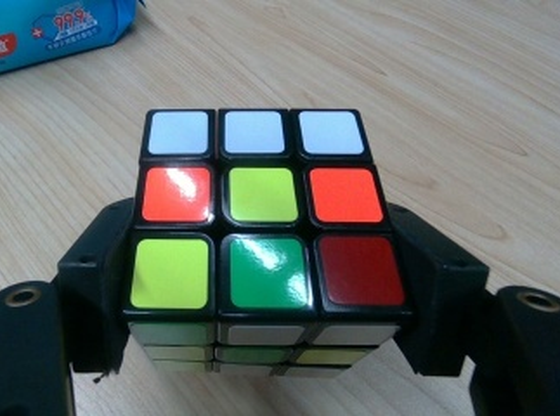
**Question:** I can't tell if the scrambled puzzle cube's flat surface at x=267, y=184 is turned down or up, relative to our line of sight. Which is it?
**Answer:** Up.

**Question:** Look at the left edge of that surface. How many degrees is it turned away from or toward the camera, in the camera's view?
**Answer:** Toward the camera by 6 degrees.

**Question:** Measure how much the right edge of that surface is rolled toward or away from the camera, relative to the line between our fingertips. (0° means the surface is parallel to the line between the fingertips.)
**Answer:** Toward the camera by 2 degrees.

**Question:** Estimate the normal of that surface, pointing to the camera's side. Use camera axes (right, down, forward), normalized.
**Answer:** [0.12, -0.49, -0.86]

